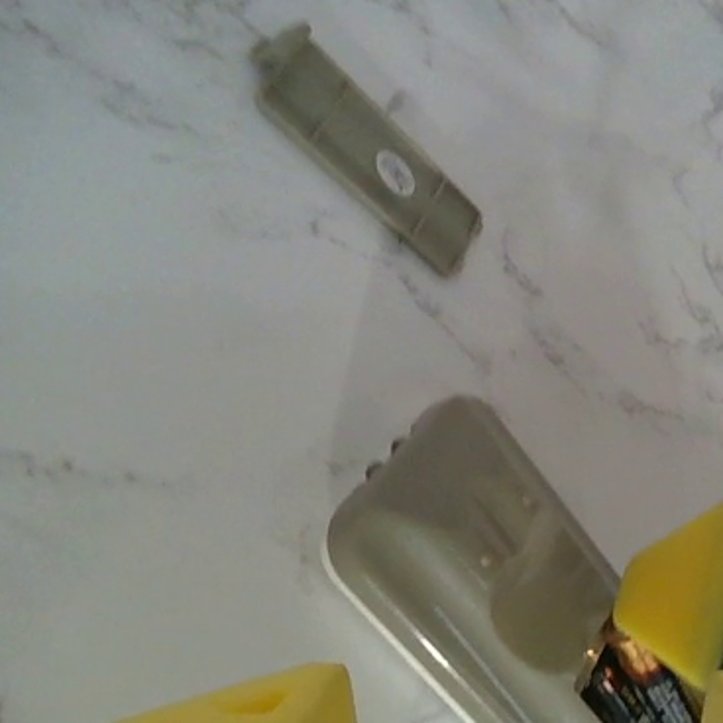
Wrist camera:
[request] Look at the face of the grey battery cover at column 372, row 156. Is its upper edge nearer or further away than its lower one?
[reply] further away
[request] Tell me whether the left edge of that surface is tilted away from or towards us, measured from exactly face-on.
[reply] towards
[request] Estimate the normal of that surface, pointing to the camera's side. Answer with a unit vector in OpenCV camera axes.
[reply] [0.53, -0.31, -0.79]
